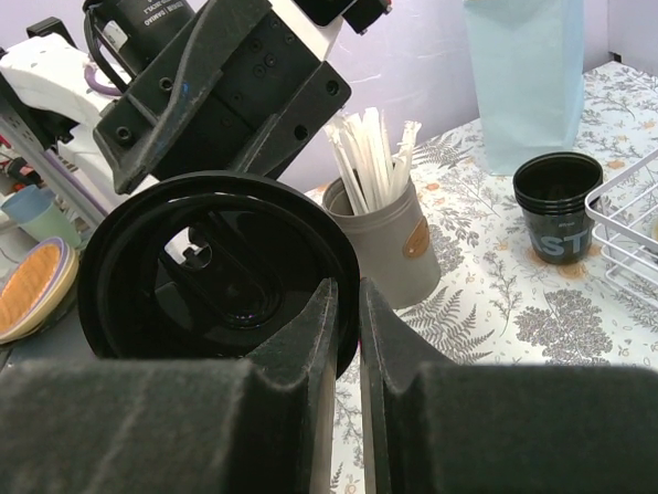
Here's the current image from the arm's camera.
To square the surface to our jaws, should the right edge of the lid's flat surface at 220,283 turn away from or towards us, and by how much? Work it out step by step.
Normal (right, down, forward): x=-0.03, y=0.30, z=-0.95
Line between the fingertips: x=1.00, y=0.00, z=-0.06
Result: Turn it 2 degrees towards us.
